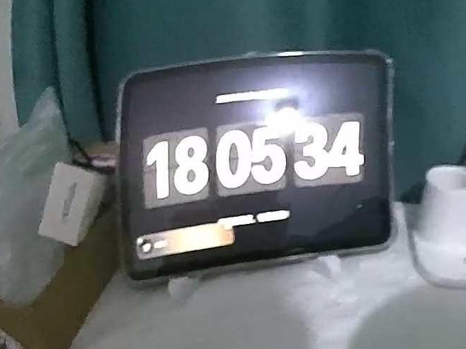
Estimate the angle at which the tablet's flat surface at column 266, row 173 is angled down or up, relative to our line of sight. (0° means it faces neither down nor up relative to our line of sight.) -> 5° up.
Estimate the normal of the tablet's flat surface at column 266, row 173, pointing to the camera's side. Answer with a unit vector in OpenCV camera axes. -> [-0.08, -0.09, -0.99]
